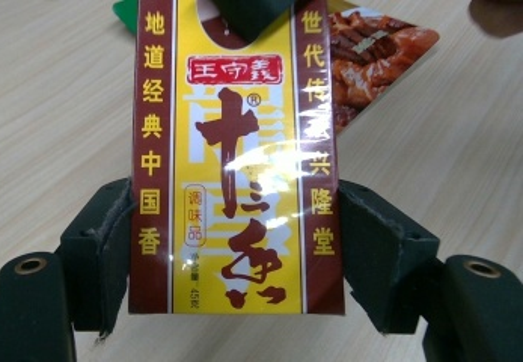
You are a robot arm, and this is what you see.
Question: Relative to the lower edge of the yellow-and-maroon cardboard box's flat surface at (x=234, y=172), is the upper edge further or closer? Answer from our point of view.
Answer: further

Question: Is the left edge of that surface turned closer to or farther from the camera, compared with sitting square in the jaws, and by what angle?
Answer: 3° farther

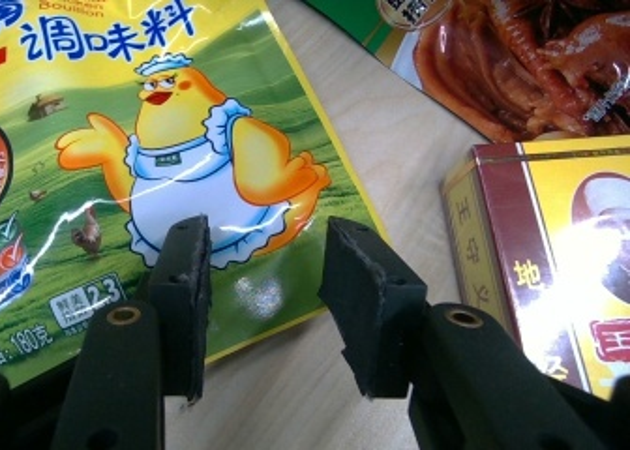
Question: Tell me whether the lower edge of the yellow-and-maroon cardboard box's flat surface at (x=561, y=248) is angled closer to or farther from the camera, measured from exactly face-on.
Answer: closer

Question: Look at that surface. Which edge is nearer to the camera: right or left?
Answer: left

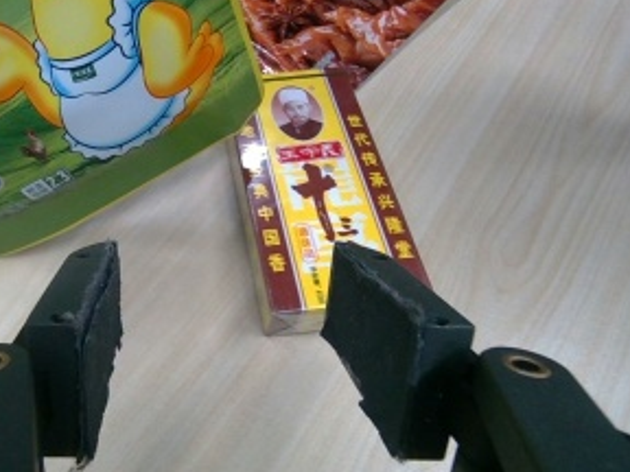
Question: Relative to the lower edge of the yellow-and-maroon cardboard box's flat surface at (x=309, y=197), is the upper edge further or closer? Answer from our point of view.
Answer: further

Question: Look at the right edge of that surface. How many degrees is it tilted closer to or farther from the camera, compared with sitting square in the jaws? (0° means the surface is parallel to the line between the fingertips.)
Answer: 2° closer

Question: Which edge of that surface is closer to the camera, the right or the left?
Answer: left

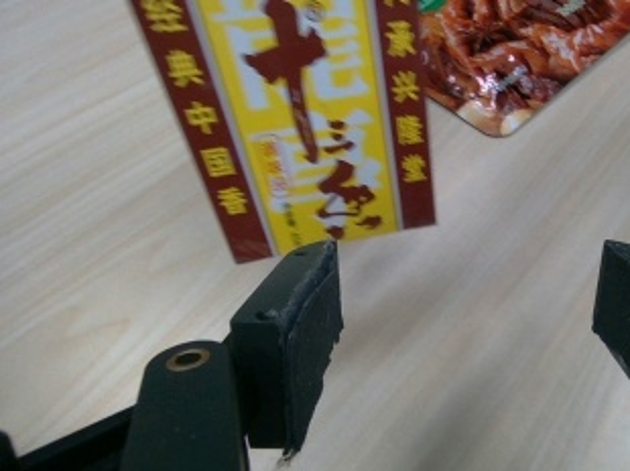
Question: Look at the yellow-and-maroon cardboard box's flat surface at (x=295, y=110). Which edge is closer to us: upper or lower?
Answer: upper

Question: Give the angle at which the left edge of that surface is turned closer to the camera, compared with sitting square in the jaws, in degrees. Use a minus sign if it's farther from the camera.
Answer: 12

